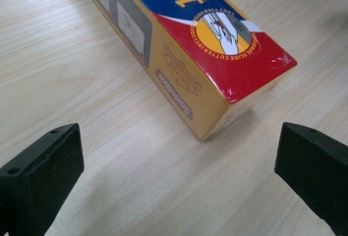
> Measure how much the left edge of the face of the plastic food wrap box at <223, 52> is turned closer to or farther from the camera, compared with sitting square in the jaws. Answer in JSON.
{"direction": "closer", "degrees": 6}
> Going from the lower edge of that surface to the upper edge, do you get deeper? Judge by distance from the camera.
yes
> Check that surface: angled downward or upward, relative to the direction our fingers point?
up
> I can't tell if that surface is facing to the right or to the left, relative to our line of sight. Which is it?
right
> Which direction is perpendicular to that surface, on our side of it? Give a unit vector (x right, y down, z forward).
(0.17, -0.40, -0.90)
